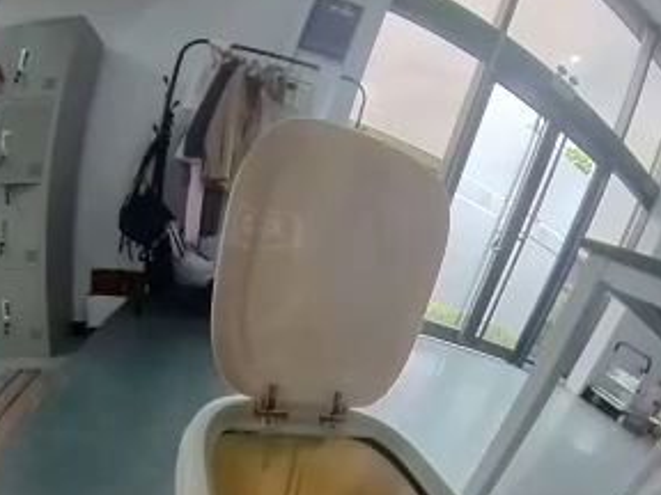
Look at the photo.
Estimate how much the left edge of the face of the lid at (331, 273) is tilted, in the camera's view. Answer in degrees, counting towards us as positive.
17
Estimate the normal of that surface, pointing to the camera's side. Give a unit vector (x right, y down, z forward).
(0.28, -0.01, -0.96)
